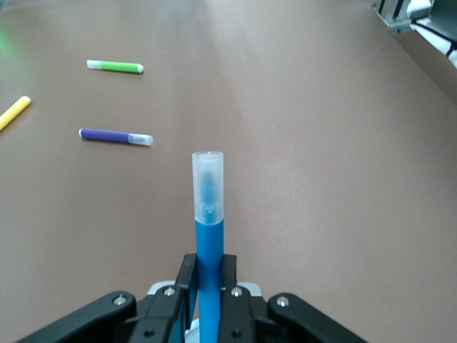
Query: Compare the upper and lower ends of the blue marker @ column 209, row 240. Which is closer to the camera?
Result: The upper end
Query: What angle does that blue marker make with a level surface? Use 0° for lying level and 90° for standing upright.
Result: 42 degrees
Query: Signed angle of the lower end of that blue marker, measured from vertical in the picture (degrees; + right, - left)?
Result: 1
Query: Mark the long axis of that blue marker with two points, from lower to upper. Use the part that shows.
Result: column 210, row 342 and column 208, row 151
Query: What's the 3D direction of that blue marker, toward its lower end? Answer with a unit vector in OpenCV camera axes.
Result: x=-0.01, y=0.98, z=0.19
